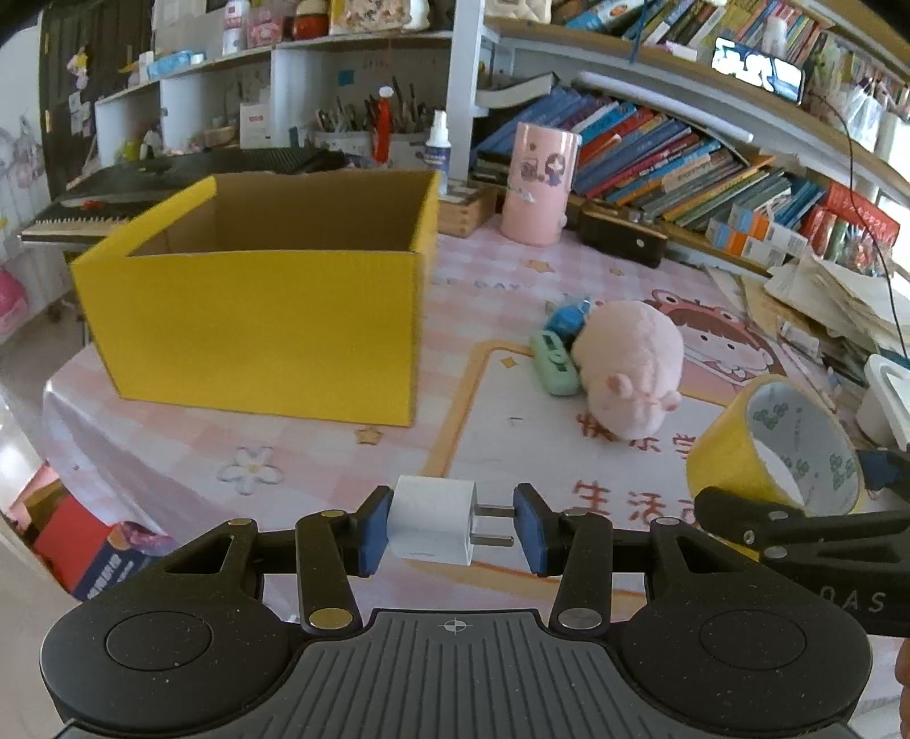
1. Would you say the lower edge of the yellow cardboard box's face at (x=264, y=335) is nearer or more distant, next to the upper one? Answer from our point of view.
more distant
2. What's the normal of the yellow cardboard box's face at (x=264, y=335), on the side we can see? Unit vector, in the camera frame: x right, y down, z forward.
x=-0.01, y=0.63, z=-0.78
